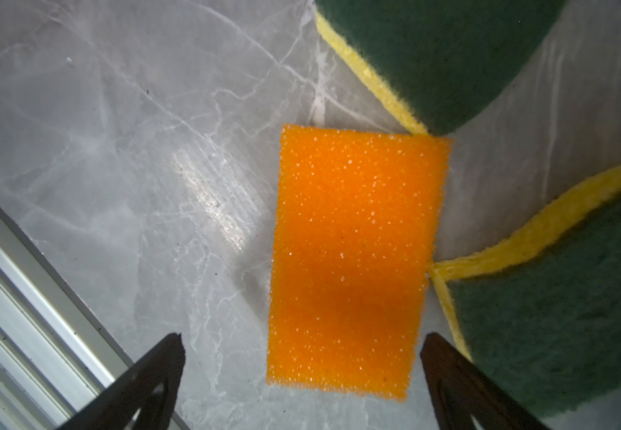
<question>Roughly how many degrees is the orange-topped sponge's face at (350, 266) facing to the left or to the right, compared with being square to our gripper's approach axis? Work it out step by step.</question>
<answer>Normal (right, down, forward): (-0.06, 0.19, -0.98)
Fingers: (-0.03, -0.47, 0.88)
Result: 6 deg left.</answer>
